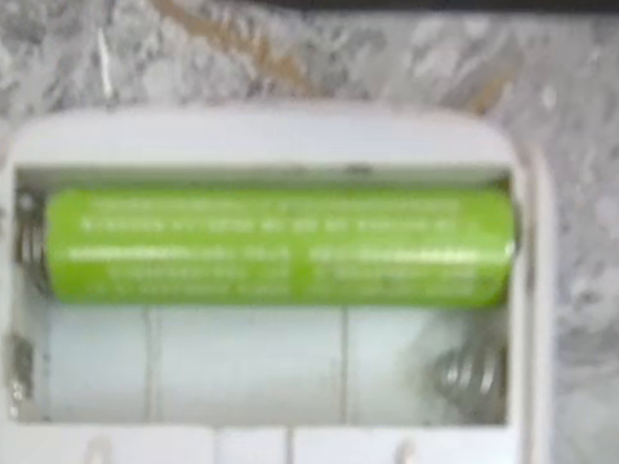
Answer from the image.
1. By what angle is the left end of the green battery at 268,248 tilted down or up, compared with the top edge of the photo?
Up by 1 degree.
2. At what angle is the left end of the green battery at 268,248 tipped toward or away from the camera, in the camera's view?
Away by 2 degrees.
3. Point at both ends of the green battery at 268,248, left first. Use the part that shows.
23,244 and 515,251
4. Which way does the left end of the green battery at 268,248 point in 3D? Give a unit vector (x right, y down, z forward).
(-1.00, -0.02, -0.01)
